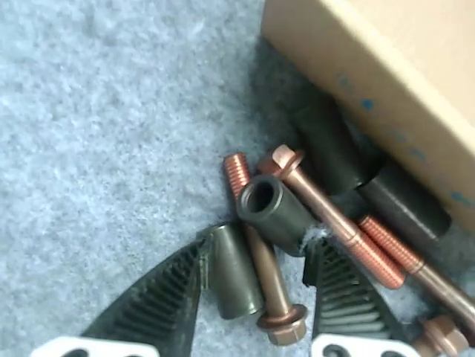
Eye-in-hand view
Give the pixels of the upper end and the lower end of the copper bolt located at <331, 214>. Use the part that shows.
<271, 150> and <399, 287>
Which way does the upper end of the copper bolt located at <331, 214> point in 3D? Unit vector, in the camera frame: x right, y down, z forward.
[-0.69, -0.71, -0.16]
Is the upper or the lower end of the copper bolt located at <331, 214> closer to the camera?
upper
